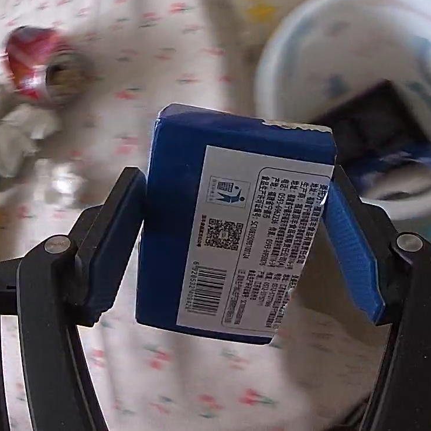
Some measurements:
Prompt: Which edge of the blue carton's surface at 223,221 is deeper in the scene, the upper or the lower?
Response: lower

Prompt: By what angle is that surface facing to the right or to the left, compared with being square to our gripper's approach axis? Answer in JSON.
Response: {"direction": "left", "degrees": 1}

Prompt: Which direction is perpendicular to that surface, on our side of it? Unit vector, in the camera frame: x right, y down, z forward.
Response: [-0.07, 0.47, -0.88]

